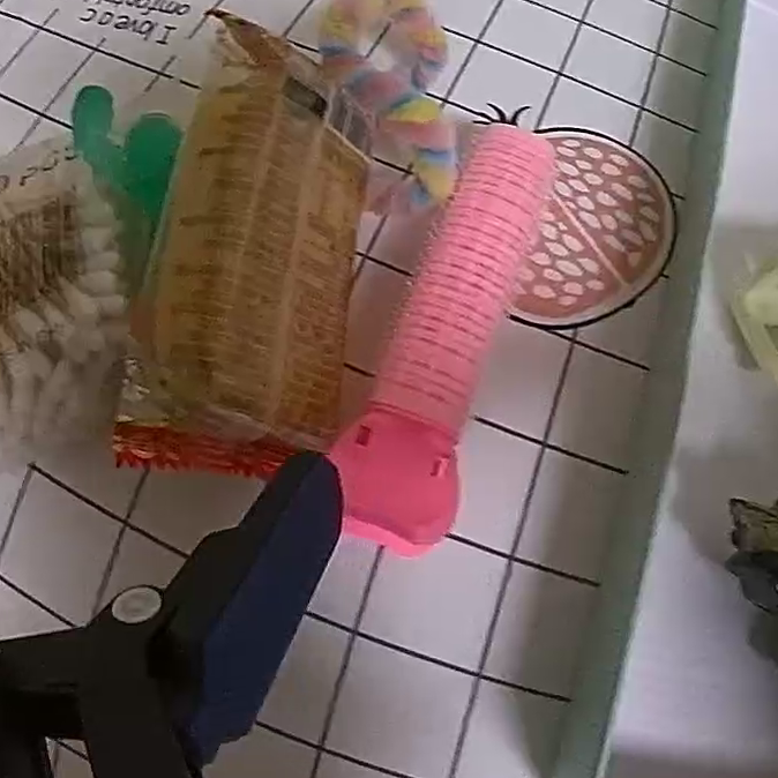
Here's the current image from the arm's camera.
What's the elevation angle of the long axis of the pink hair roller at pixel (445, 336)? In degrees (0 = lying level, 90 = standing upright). 3°
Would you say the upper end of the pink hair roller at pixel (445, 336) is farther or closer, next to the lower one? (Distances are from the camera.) Farther
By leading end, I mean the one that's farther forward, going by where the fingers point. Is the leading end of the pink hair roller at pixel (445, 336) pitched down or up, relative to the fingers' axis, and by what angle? 40° up
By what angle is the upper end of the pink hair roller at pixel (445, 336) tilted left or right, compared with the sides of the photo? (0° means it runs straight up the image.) 20° right
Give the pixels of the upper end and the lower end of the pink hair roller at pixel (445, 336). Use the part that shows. (522, 129) and (375, 545)
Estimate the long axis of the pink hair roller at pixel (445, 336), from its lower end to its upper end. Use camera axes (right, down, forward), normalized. (0.33, -0.88, 0.34)
